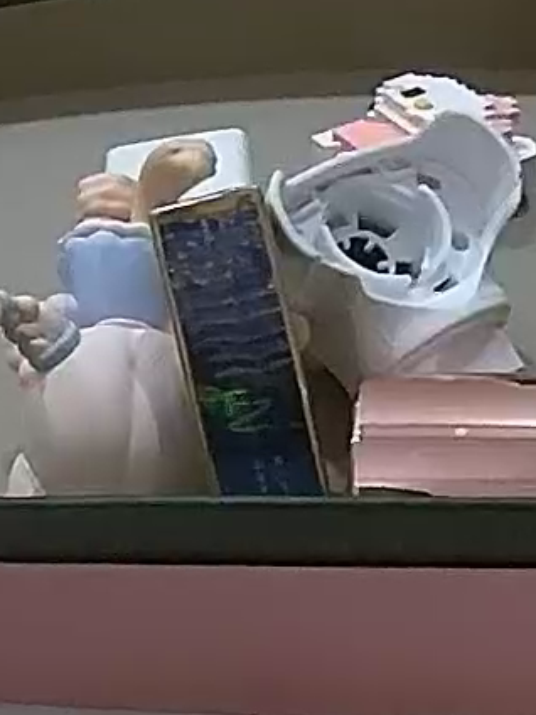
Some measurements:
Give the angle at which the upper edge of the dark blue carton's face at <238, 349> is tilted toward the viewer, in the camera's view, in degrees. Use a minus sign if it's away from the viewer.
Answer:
-3
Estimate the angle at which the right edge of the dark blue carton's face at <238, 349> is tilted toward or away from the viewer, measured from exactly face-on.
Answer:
4° toward the viewer
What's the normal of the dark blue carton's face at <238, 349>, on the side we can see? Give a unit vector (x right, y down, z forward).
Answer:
[-0.05, -0.04, -1.00]
